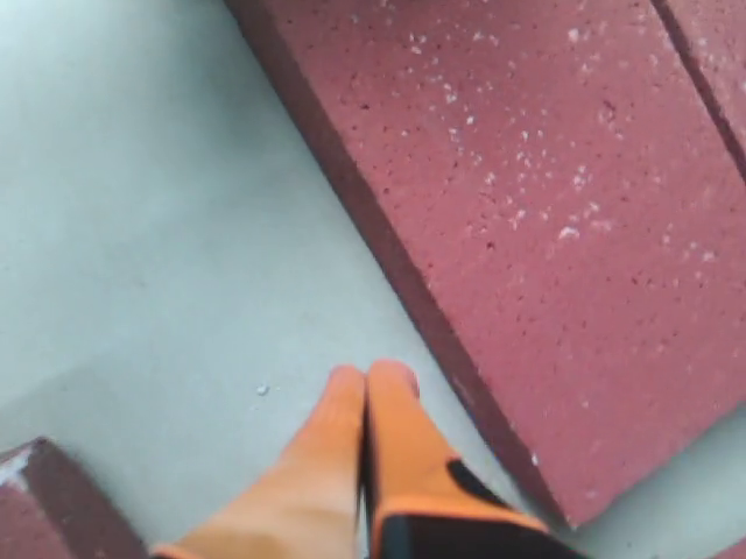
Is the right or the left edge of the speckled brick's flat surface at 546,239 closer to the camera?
left
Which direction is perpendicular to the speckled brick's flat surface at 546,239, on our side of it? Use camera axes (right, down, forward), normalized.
(0.21, 0.00, -0.98)
